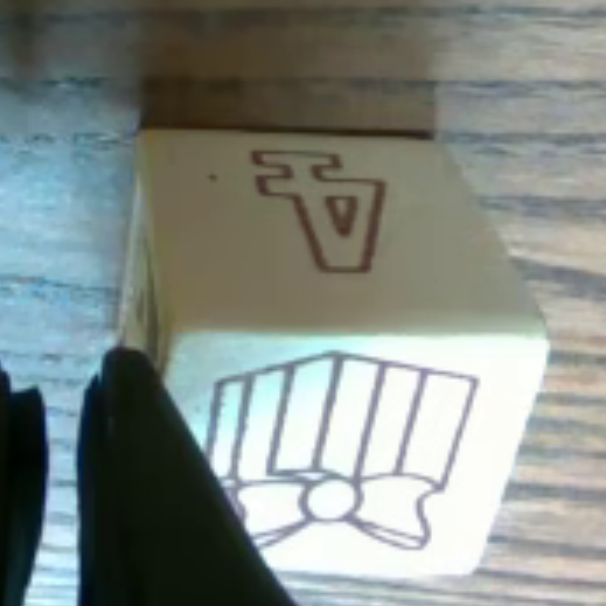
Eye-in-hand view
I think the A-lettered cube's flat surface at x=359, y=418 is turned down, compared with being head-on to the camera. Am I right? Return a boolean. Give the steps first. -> Normal (right, down, forward): x=0.20, y=0.62, z=-0.76
Result: true
